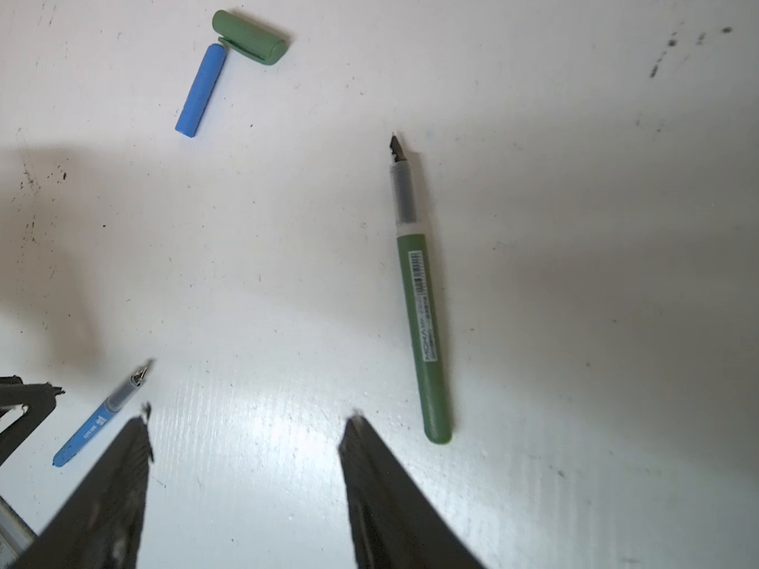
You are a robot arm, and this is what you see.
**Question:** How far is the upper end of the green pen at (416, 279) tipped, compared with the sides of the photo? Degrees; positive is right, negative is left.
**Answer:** -8

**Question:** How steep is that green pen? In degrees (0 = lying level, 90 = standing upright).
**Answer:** 1 degree

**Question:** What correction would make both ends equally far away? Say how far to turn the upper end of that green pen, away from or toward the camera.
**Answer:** turn it 3 degrees toward the camera

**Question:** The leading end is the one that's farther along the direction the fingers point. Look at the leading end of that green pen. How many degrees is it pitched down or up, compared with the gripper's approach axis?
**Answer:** 51 degrees up

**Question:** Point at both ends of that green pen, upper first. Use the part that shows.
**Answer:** (395, 133) and (441, 443)

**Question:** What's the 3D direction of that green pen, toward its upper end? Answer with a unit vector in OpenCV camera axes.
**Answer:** [-0.10, -0.99, 0.04]

